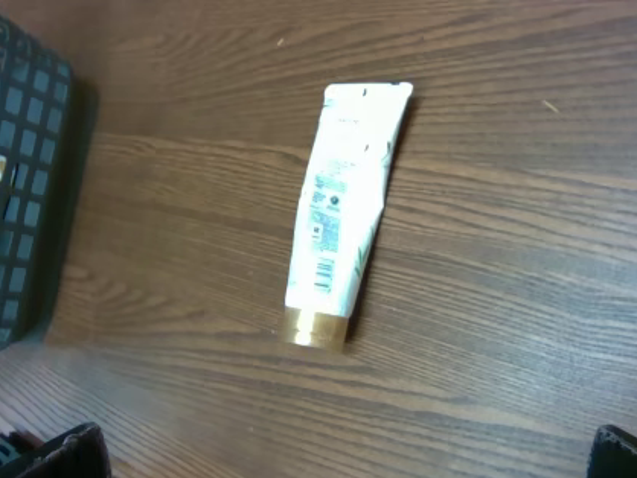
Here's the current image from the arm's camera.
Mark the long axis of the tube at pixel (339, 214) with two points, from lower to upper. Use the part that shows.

(310, 347) and (369, 73)

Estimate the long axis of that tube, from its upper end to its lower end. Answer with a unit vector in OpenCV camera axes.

(-0.21, 0.95, -0.21)

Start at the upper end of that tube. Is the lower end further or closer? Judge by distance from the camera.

closer

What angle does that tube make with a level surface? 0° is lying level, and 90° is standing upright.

4 degrees

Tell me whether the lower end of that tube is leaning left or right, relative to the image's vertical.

left

